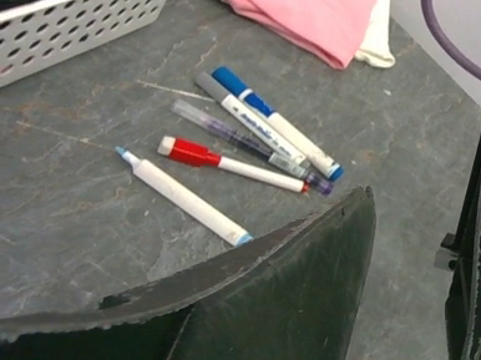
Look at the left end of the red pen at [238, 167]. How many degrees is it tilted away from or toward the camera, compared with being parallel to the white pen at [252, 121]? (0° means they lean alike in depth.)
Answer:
toward by 29°
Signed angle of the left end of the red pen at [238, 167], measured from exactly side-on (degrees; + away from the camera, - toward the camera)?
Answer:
-12
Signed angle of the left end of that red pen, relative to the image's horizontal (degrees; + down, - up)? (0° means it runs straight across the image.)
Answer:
-17
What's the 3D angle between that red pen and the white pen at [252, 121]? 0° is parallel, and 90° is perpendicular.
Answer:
37°
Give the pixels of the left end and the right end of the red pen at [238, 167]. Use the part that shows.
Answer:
[160, 143] and [308, 189]
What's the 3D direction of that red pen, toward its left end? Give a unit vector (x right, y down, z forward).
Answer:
(-0.92, -0.33, -0.22)
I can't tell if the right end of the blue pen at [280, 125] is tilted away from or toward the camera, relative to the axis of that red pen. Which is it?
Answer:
toward
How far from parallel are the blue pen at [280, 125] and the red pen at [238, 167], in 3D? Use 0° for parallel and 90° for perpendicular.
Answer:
37°
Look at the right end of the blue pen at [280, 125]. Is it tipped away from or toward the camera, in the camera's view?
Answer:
toward
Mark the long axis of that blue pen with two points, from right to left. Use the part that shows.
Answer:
[339, 176] and [217, 68]
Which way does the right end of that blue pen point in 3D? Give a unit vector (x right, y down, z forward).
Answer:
(0.69, 0.68, -0.25)
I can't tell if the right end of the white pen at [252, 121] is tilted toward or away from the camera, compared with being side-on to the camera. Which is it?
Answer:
toward
